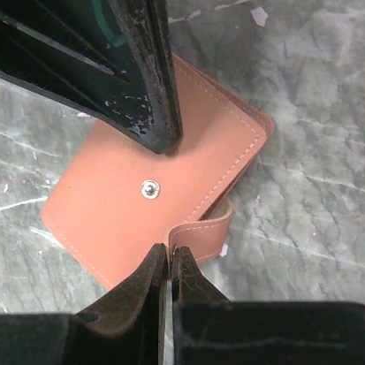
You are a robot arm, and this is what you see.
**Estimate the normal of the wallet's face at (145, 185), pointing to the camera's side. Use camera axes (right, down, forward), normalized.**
(-0.27, 0.01, -0.96)

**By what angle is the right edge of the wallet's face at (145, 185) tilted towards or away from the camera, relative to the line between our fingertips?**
Towards the camera by 15 degrees.

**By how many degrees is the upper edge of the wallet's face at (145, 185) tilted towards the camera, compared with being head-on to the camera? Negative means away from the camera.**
1

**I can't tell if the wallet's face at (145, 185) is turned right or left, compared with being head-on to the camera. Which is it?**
Left.

